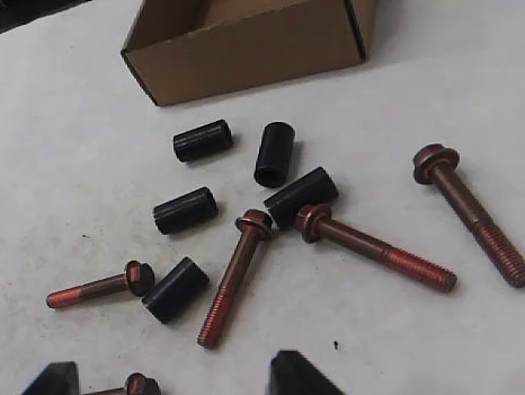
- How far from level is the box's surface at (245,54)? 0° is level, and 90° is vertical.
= 88°
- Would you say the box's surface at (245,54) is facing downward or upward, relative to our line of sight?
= downward
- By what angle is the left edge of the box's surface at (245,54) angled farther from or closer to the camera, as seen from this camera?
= farther from the camera by 12°
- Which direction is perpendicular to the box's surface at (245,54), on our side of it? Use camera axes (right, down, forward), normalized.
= [-0.16, 0.77, -0.62]
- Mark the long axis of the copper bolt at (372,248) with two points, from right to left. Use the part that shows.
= (454,285) and (297,215)
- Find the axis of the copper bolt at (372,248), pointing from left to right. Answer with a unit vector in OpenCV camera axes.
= [0.72, 0.33, -0.61]
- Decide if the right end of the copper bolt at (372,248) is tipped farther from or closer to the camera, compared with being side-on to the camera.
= closer to the camera
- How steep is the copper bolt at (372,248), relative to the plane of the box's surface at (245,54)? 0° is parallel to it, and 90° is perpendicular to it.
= 31°
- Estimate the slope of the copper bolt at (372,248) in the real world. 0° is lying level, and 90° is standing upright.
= 1°
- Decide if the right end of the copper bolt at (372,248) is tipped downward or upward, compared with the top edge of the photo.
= downward
